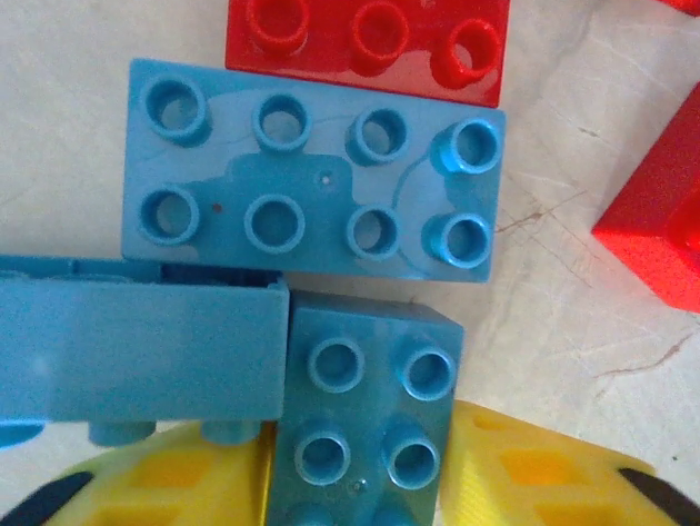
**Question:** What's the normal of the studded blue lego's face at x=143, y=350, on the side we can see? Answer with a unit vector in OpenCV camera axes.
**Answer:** [0.18, 0.05, -0.98]

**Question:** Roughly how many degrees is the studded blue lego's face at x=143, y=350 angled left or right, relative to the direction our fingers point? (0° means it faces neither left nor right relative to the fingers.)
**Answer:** 11 degrees right

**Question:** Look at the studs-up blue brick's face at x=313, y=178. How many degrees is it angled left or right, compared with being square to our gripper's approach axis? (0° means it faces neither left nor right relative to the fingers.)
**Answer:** 10 degrees right

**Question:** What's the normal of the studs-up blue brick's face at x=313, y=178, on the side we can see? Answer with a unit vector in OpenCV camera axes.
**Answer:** [0.17, 0.12, -0.98]

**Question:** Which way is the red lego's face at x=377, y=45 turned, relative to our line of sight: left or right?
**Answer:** right

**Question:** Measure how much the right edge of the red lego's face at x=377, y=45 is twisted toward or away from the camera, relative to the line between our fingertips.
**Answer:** 10 degrees away from the camera

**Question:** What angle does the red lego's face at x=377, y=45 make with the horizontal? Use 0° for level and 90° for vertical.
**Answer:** 1 degree

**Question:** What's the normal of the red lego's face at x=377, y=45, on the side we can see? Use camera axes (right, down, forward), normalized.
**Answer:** [0.17, 0.11, -0.98]

